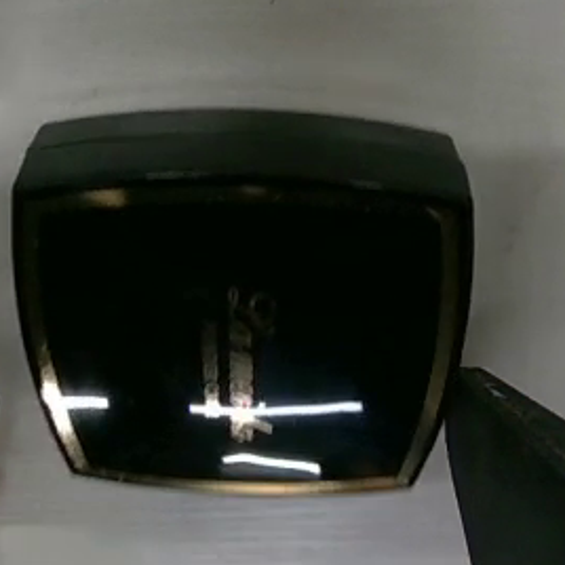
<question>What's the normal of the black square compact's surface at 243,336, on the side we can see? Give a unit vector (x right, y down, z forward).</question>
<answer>(-0.02, 0.61, -0.79)</answer>
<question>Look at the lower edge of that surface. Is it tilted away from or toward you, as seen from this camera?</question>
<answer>away</answer>
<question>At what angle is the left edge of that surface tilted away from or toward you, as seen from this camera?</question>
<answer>away by 4°</answer>
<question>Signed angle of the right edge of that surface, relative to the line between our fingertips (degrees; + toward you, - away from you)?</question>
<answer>3</answer>
